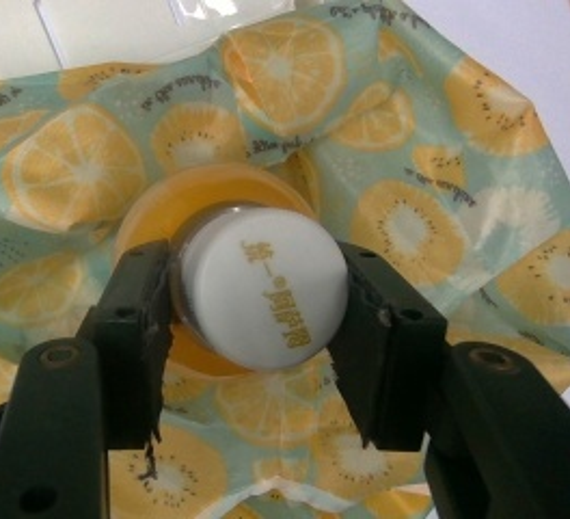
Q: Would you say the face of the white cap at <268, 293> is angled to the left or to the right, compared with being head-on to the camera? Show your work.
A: Normal (right, down, forward): x=0.31, y=0.00, z=-0.95
Result: right
